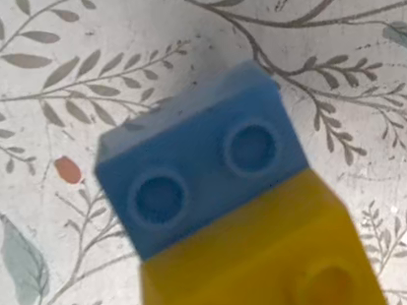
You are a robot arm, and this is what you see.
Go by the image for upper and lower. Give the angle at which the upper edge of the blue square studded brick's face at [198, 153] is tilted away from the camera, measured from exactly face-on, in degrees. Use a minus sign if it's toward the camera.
-9
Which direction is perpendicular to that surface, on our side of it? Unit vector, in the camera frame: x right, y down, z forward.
x=-0.03, y=0.15, z=-0.99
